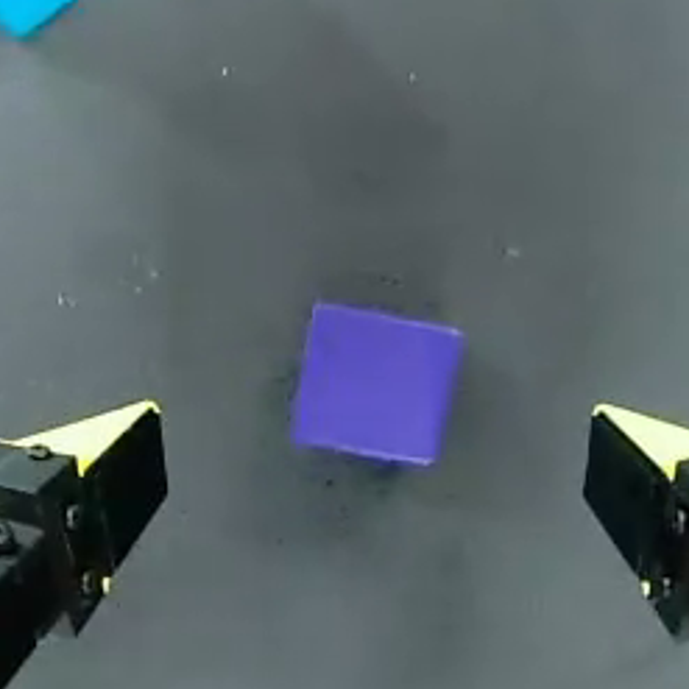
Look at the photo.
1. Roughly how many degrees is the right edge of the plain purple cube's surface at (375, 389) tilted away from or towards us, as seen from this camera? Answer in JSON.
{"direction": "towards", "degrees": 1}
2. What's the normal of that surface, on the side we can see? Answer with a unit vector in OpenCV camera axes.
x=-0.07, y=-0.02, z=-1.00
